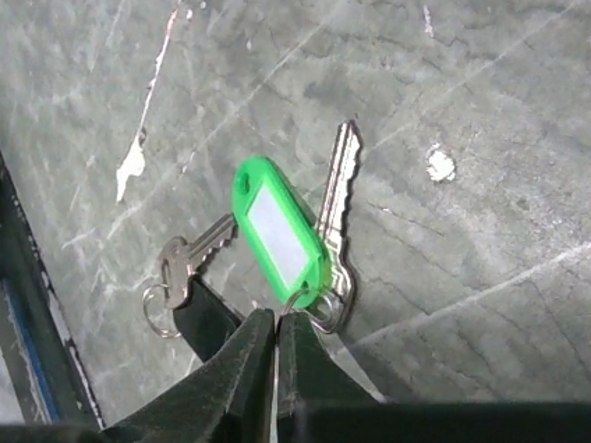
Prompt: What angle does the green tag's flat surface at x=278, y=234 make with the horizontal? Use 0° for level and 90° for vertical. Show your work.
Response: Normal (right, down, forward): (-0.79, 0.06, -0.61)
Up: (-0.77, 0.07, -0.63)
Result: 2°

